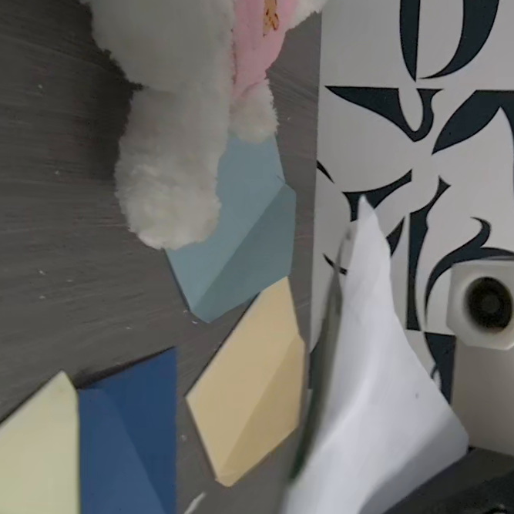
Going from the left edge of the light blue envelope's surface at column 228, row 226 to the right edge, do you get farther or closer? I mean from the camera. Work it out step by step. Normal (right, down, forward): [0.88, 0.05, -0.46]
Result: Farther
